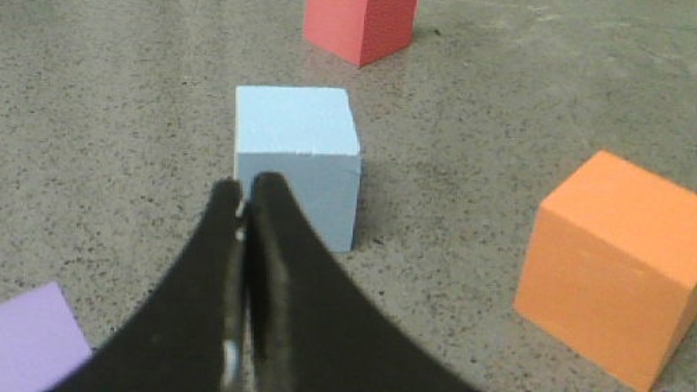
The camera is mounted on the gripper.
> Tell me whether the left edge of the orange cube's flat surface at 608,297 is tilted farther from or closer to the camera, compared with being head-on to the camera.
Farther from the camera.
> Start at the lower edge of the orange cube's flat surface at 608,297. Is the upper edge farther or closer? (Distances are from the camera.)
Closer.
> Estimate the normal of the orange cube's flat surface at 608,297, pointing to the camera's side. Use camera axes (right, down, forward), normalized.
[-0.65, 0.44, -0.62]
